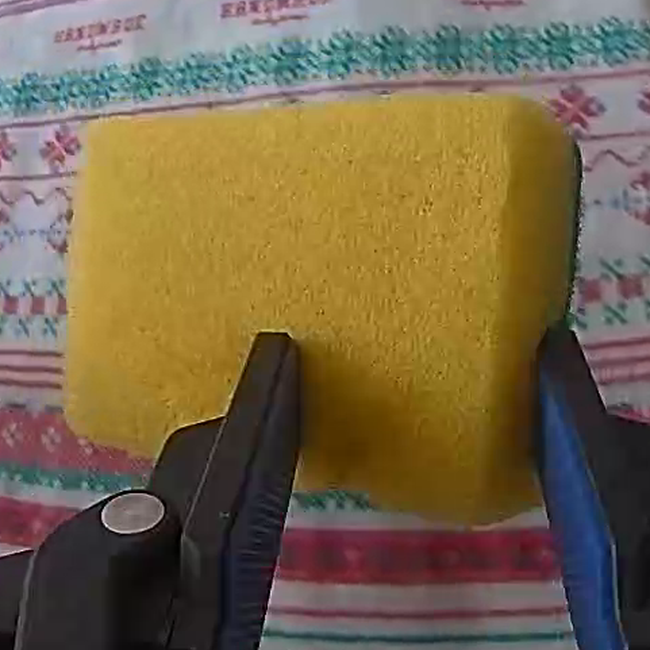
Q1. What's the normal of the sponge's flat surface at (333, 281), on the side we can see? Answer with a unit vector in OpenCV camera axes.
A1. x=-0.49, y=-0.01, z=-0.87

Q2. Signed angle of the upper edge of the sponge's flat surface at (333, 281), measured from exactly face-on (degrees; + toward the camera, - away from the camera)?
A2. -4

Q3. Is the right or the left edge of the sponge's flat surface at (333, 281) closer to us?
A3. Right.

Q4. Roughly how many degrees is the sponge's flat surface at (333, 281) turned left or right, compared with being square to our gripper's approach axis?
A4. 26° left.

